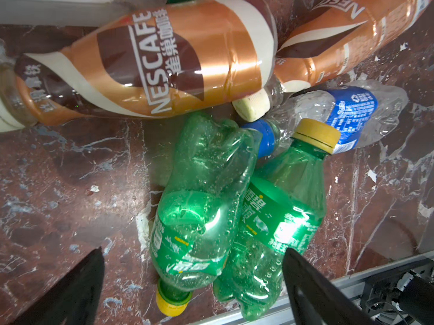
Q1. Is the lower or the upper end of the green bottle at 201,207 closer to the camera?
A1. Upper.

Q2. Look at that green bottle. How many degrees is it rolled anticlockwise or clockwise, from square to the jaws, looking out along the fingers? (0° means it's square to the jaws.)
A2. 15 degrees clockwise.

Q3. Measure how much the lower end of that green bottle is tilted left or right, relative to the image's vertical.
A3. 16 degrees left.

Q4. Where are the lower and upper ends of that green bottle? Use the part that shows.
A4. 171,317 and 226,118

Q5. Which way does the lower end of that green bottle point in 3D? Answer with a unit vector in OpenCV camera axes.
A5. (-0.28, 0.92, 0.26)

